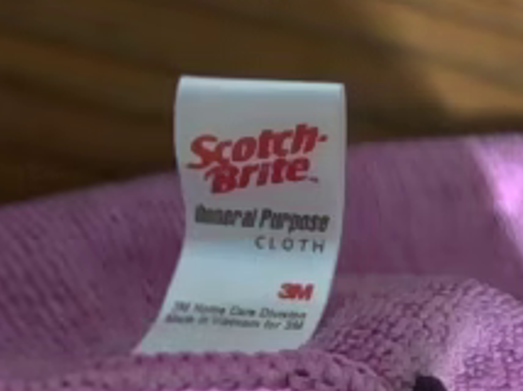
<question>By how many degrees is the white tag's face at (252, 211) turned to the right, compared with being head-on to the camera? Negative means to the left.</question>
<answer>19</answer>
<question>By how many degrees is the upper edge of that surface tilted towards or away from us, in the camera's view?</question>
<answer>1 degree away from us.</answer>
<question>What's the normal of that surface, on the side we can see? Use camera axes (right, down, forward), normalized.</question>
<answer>x=0.33, y=-0.04, z=-0.94</answer>
